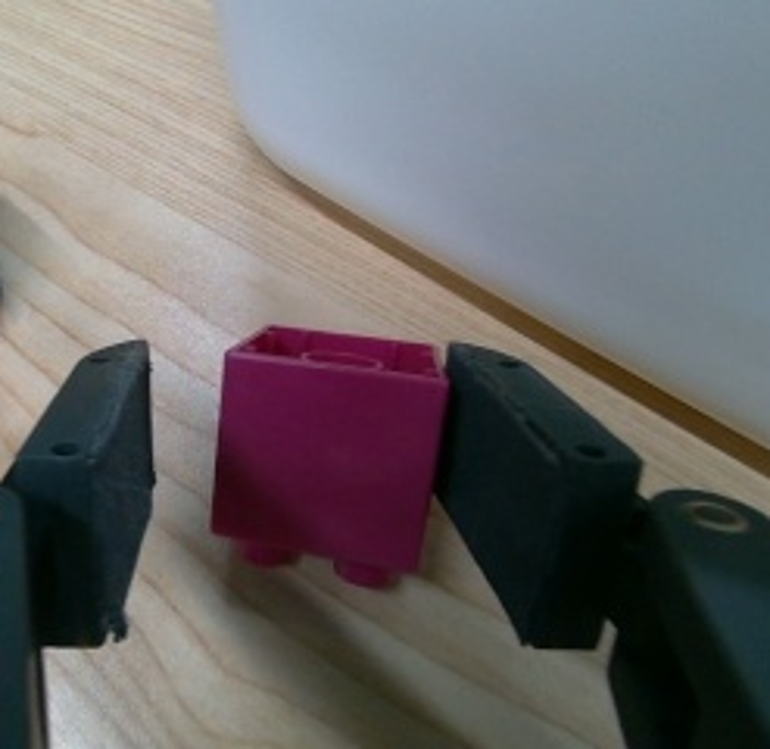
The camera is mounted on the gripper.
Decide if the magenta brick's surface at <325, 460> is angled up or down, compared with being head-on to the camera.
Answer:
Down
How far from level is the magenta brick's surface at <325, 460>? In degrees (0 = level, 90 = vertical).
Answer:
41°
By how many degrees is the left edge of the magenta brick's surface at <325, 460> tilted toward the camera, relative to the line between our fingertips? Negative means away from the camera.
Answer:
-7
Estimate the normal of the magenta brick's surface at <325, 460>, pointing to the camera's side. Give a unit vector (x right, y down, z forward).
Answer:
[0.08, 0.19, -0.98]
